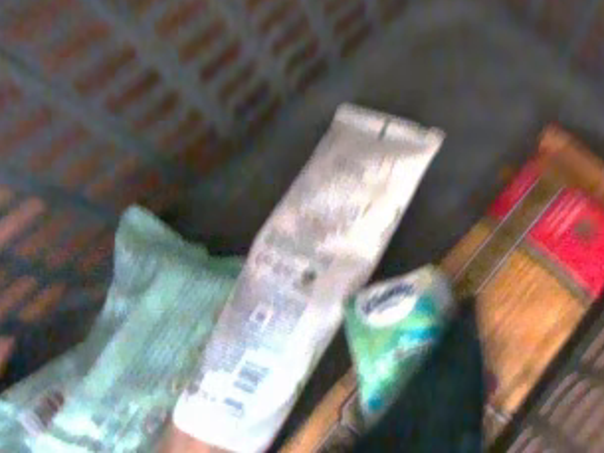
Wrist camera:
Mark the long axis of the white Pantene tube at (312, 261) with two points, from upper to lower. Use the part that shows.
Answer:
(395, 107) and (213, 446)
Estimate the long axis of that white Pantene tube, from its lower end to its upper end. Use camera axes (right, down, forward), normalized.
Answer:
[0.45, -0.87, 0.19]
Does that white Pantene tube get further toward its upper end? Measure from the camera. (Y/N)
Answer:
Y
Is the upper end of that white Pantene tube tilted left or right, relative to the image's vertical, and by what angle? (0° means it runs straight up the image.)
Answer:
28° right
